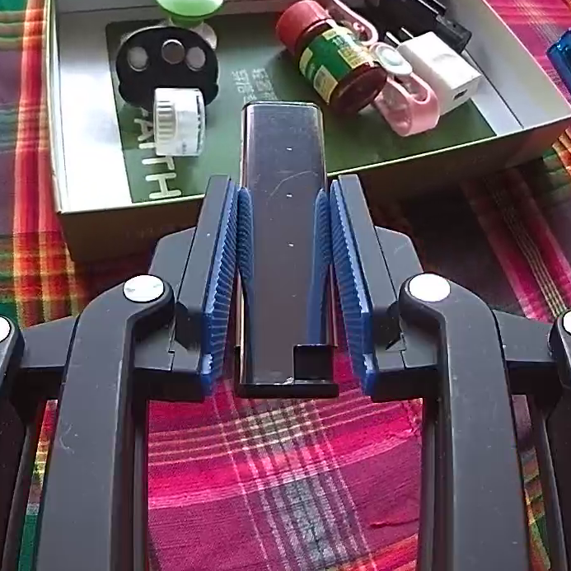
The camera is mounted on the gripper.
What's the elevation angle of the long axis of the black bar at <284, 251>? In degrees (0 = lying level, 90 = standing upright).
2°

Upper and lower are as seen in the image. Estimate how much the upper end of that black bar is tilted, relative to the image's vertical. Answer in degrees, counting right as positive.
-1

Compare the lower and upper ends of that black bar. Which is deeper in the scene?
The upper end

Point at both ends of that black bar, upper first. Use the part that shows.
<281, 102> and <288, 398>

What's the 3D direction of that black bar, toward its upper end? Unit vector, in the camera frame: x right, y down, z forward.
(-0.02, -0.91, 0.41)

